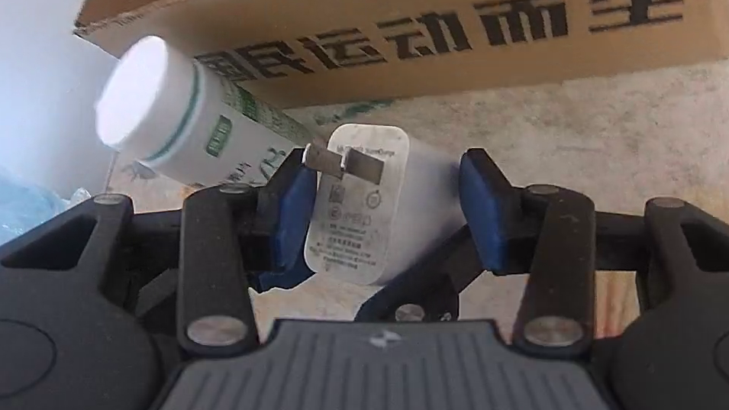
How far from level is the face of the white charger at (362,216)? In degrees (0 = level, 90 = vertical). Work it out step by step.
Normal (right, down, forward): [-0.52, -0.13, -0.85]
Up: [-0.57, -0.27, -0.77]
Result: 10°.
